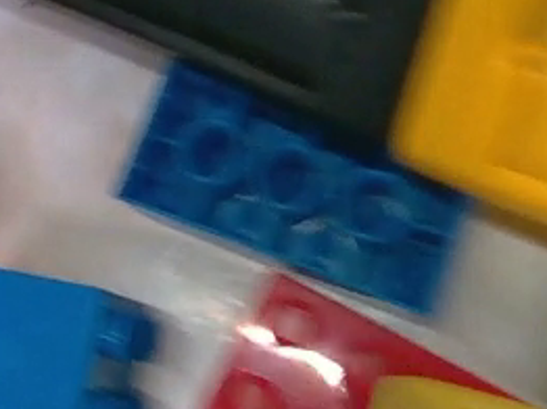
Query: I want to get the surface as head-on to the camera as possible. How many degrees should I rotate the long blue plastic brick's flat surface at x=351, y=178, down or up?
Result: Turn it down by 12°
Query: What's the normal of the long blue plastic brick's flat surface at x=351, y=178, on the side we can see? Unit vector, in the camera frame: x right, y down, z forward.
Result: (-0.16, -0.17, -0.97)
